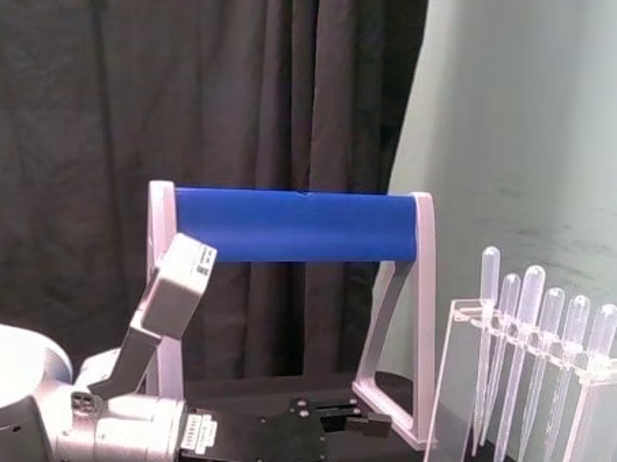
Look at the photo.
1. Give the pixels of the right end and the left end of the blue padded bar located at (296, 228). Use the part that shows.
(417, 234) and (175, 222)
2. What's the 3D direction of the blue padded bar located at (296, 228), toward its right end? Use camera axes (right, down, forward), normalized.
x=0.92, y=0.05, z=0.39
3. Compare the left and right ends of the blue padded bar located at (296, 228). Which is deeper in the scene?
the right end
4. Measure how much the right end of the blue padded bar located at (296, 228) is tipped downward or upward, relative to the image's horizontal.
3° downward
